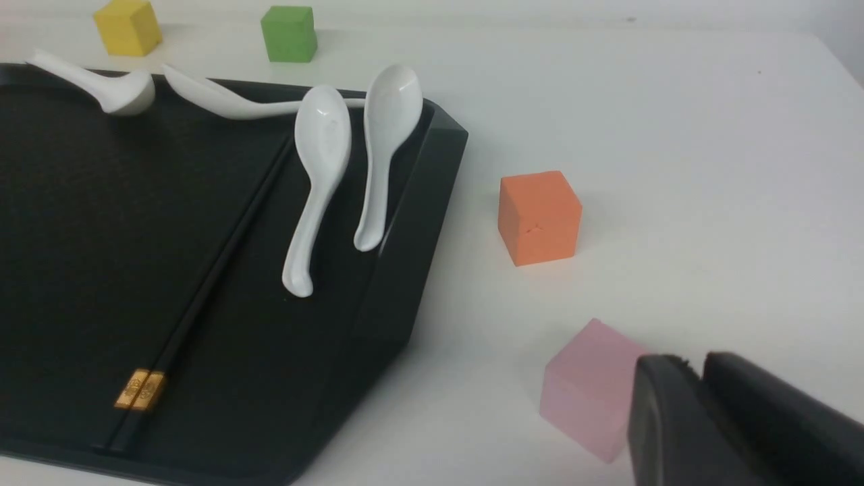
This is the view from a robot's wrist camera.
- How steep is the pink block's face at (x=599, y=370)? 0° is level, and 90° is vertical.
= 1°
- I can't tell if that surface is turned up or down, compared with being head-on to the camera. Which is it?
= up
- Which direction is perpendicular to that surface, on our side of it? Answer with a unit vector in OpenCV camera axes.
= [-0.04, -0.76, -0.65]
